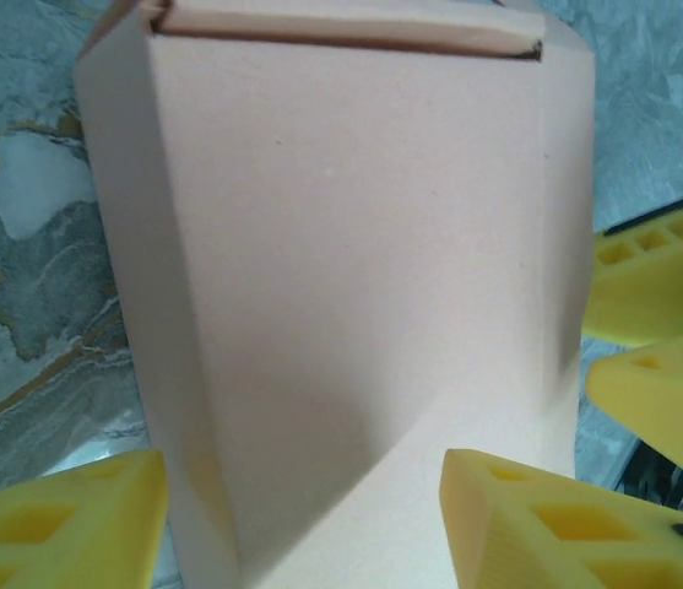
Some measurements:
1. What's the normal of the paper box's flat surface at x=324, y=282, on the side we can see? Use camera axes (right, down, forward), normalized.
[0.64, 0.14, -0.75]
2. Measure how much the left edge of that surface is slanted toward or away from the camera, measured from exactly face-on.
Toward the camera by 38 degrees.
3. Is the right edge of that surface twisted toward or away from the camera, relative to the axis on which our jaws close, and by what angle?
Away from the camera by 36 degrees.
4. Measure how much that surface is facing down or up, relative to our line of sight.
Down by 9 degrees.
